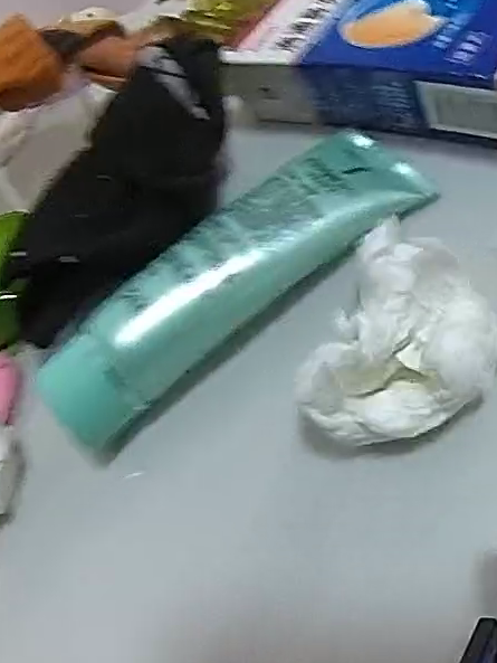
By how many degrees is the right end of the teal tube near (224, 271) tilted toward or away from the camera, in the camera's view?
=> away by 6°
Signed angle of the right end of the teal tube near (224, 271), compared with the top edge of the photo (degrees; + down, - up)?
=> -39
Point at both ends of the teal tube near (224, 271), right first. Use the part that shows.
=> (406, 141) and (61, 422)
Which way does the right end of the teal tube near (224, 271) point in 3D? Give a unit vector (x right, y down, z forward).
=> [0.78, -0.62, 0.08]
